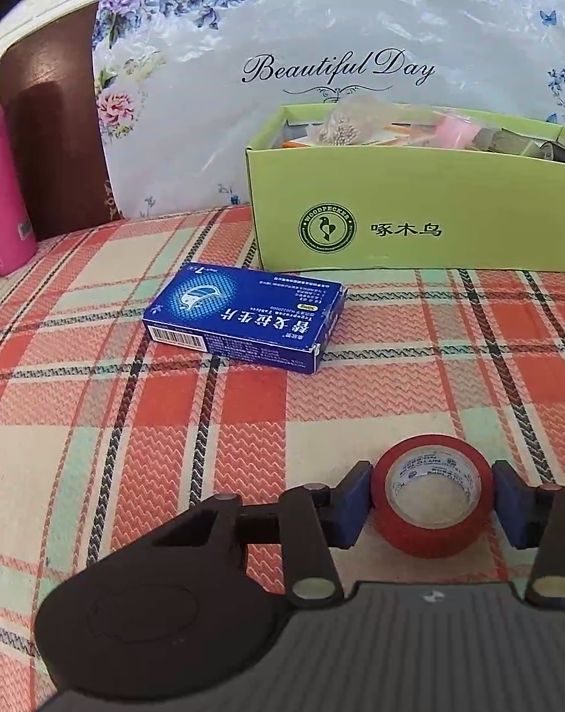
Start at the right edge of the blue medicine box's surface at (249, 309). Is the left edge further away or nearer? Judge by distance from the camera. Further away.
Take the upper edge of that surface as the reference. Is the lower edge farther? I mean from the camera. No.
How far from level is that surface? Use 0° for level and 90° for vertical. 2 deg.
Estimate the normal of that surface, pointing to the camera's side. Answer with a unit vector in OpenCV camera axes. [-0.13, -0.68, -0.72]
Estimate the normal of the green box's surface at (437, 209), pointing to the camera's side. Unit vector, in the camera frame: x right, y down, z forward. [-0.06, 0.72, -0.69]
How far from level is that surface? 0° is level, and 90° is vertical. 89 deg.
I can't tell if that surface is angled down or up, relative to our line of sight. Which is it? Down.
